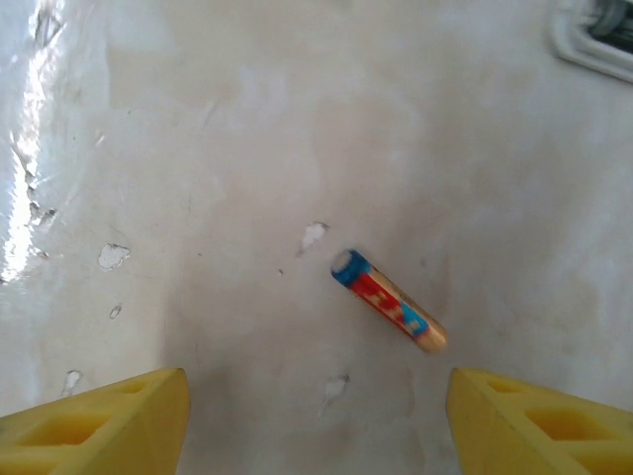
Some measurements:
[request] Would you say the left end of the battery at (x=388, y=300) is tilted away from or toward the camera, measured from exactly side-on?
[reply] toward the camera
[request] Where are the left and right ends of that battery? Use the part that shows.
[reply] (x=337, y=256) and (x=443, y=348)
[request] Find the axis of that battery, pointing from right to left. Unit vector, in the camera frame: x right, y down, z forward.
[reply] (-0.73, -0.63, -0.26)
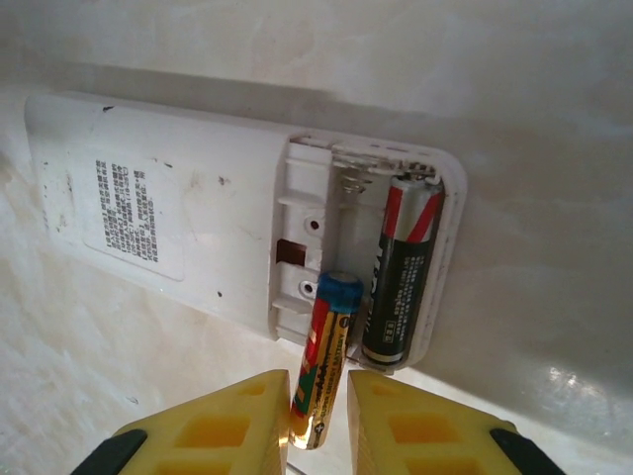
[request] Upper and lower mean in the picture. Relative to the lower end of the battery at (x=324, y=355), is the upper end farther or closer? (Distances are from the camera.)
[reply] closer
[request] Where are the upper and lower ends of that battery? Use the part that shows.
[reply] (x=344, y=272) and (x=301, y=448)
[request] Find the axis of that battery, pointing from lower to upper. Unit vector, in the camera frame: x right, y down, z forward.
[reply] (0.20, -0.93, -0.30)
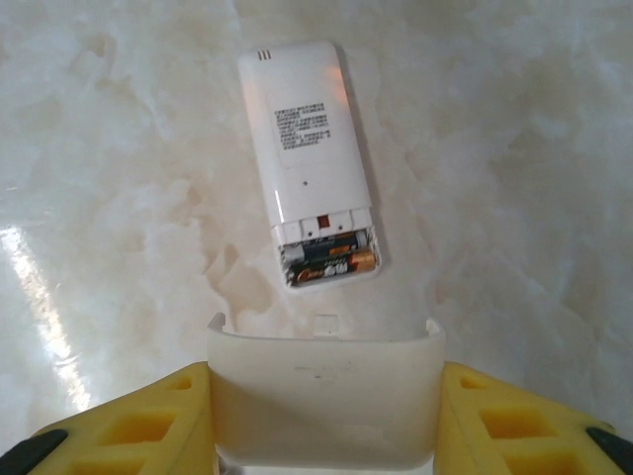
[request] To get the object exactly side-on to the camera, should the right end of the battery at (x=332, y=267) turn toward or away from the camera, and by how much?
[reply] turn it 7° toward the camera
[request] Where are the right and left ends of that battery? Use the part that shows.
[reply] (x=376, y=258) and (x=288, y=275)
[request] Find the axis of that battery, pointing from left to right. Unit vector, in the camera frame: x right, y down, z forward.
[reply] (0.98, -0.19, 0.09)
